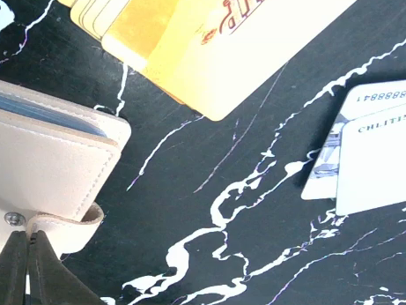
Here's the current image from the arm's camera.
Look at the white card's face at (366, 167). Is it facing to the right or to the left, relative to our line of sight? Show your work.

Normal (right, down, forward): [0.25, 0.63, -0.74]
Result: right

